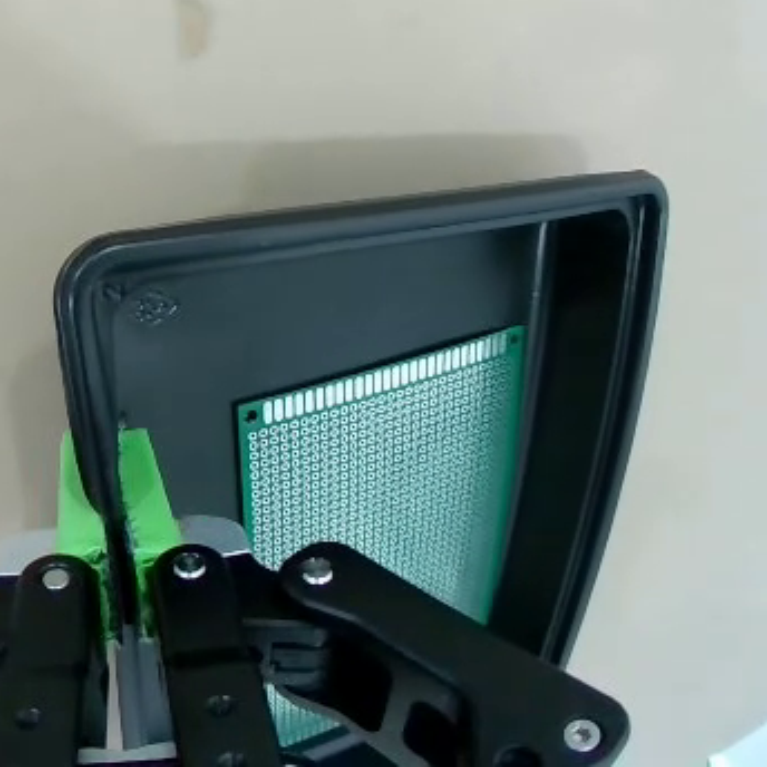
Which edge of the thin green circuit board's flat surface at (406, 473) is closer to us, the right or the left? The left edge.
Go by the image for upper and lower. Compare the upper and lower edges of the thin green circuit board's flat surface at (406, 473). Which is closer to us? The upper edge.
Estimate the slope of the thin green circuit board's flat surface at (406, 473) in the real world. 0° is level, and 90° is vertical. 4°.
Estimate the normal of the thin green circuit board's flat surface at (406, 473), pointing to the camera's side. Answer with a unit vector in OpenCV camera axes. [0.49, 0.39, -0.78]
